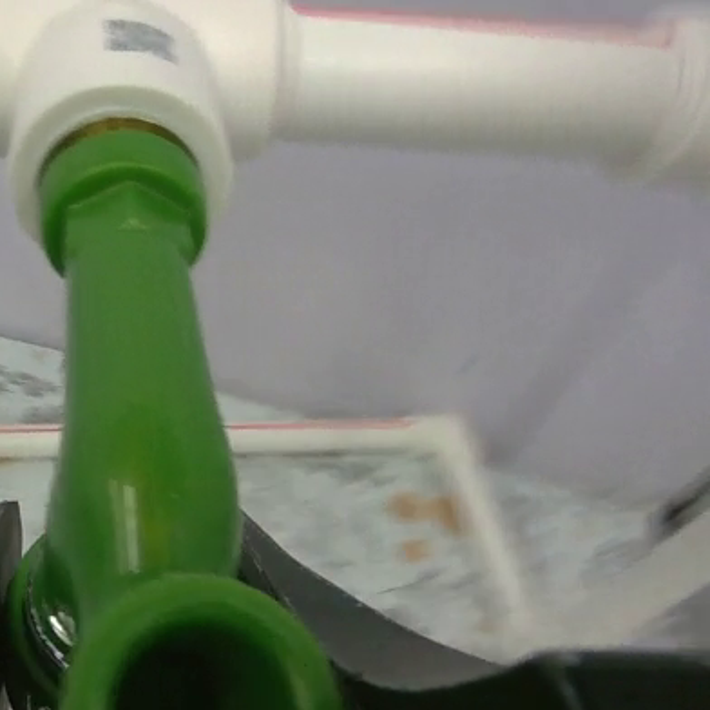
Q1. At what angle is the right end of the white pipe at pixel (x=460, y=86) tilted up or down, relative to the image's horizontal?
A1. 4 degrees down

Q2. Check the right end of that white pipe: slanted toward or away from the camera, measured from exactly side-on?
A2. Away from the camera

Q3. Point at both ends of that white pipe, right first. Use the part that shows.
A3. (x=674, y=100) and (x=281, y=73)

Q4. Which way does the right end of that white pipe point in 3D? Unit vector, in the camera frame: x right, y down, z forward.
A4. (0.91, 0.03, 0.42)

